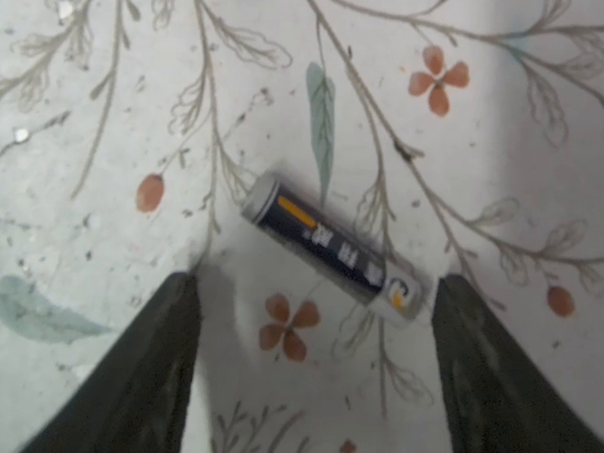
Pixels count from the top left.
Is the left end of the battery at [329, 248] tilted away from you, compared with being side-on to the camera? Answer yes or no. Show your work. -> Ends: left [251, 188]; right [416, 314]
Axis, right to left (right, down, forward): [-0.78, -0.53, -0.34]
Result: No.
